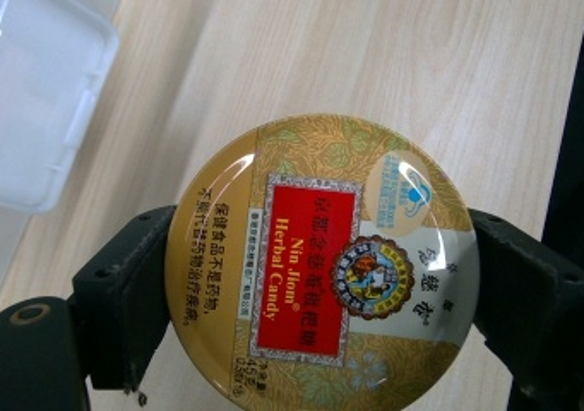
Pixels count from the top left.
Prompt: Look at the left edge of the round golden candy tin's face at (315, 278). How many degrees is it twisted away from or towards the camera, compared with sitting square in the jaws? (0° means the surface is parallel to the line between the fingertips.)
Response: 2° away.

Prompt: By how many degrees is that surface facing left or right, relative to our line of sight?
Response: 3° right.

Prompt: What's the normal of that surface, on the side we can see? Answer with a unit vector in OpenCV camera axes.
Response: x=-0.01, y=-0.03, z=-1.00

